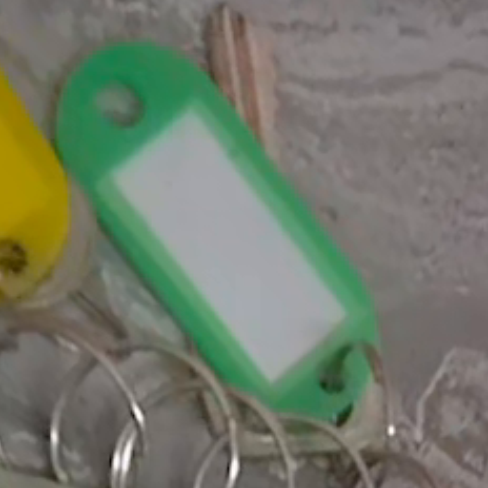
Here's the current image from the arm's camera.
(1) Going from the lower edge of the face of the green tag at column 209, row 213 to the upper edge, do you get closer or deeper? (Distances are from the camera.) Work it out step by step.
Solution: Normal (right, down, forward): x=0.26, y=-0.40, z=-0.88
Result: Deeper.
